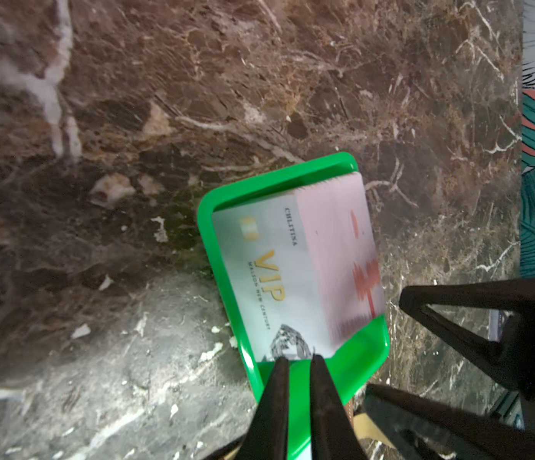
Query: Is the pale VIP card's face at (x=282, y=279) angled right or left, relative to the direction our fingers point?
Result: Left.
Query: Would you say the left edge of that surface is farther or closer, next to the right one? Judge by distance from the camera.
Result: Farther.
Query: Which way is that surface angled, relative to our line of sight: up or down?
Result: Down.
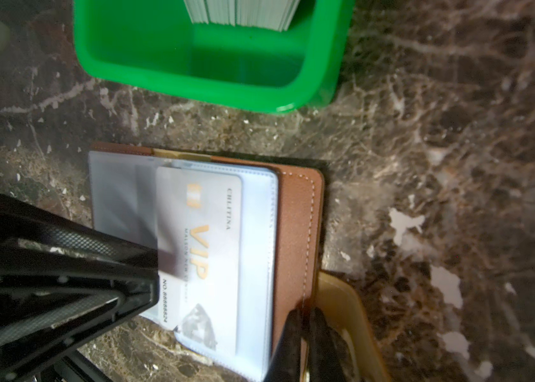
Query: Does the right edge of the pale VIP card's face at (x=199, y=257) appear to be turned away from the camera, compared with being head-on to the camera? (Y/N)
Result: N
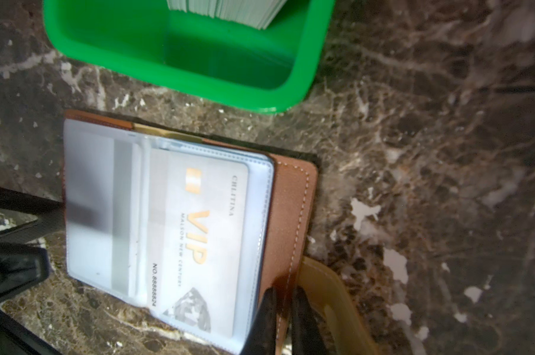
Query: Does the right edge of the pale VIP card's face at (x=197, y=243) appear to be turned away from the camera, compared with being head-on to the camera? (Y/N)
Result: N
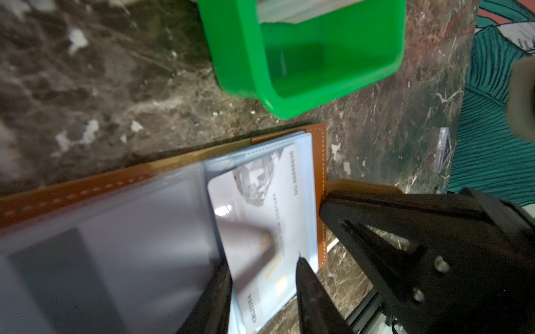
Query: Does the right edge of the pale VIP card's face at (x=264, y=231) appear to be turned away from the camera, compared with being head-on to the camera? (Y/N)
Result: Y
